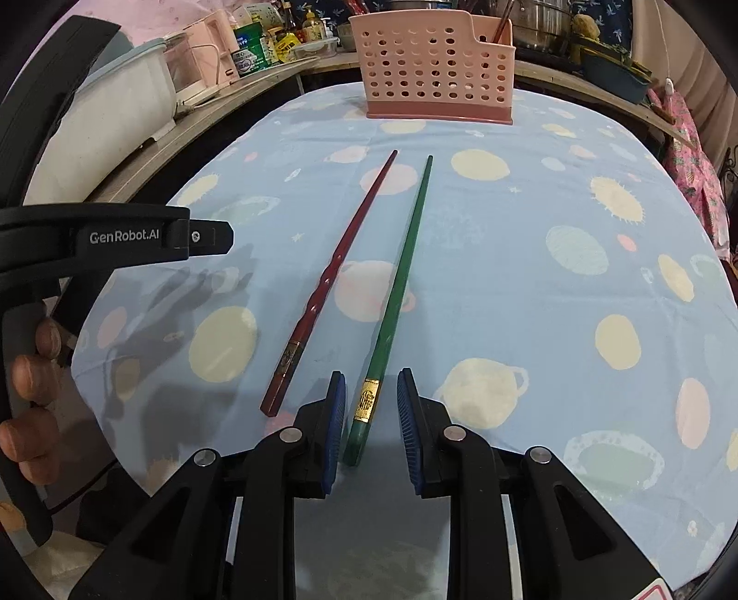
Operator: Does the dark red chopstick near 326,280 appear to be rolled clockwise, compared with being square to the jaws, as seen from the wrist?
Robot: Yes
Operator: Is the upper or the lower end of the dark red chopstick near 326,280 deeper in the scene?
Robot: The upper end
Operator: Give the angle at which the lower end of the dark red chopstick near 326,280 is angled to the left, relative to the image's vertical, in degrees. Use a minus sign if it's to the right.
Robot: 26
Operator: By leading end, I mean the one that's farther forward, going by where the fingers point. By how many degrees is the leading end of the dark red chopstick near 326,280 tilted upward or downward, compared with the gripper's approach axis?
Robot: Upward by 45°
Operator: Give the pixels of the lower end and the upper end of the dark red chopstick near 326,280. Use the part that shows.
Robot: 265,415 and 396,150
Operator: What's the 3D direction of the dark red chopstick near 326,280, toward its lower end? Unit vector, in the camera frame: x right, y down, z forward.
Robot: [-0.31, 0.81, -0.50]
